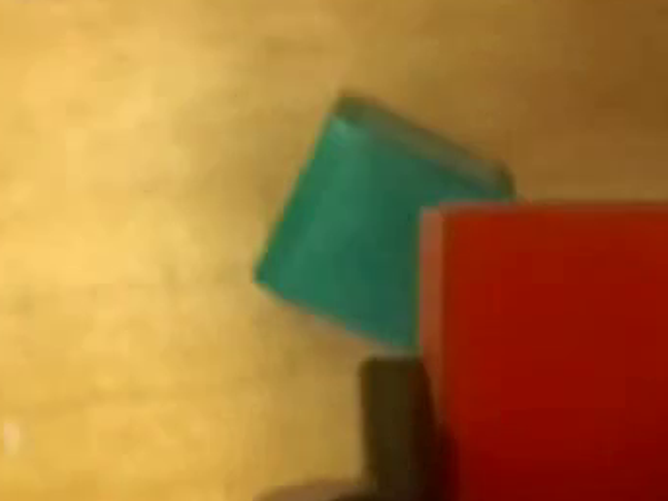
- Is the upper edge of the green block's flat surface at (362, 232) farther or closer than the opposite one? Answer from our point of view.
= Closer
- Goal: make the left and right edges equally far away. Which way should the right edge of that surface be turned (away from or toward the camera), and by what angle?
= Turn it away from the camera by 3°
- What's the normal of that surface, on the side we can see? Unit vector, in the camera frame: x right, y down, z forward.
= (-0.06, 0.28, -0.96)
